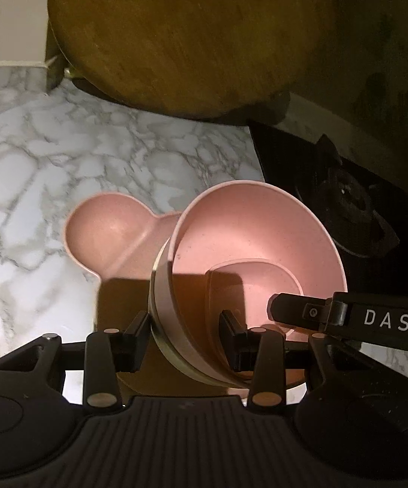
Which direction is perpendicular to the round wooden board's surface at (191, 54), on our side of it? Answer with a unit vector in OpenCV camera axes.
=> [0.04, 0.87, -0.49]
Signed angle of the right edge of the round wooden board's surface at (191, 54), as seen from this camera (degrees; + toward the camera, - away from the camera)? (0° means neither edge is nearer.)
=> -2
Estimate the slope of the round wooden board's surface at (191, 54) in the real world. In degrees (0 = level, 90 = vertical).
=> 88°
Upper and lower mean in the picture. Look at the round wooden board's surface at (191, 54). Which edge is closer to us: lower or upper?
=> The upper edge
